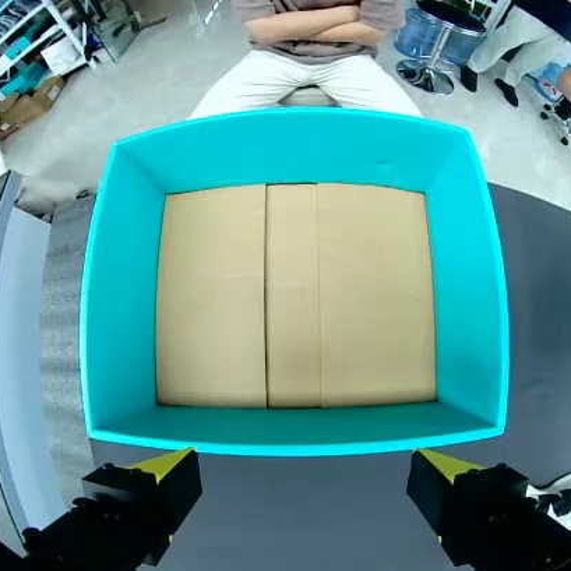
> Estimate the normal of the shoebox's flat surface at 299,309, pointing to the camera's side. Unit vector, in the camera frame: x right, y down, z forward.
[-0.05, -0.19, -0.98]
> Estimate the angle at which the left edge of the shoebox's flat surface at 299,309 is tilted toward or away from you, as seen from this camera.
0°
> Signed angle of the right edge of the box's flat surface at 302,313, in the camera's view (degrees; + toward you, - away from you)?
0
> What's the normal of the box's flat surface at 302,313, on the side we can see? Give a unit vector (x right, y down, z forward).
[-0.05, -0.19, -0.98]
